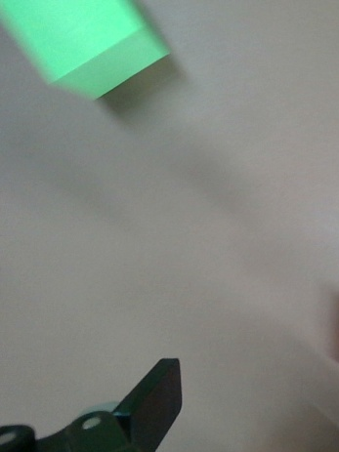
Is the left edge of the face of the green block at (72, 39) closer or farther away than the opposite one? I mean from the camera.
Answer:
Farther away.
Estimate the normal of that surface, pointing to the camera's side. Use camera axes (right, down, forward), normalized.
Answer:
(-0.21, 0.18, -0.96)
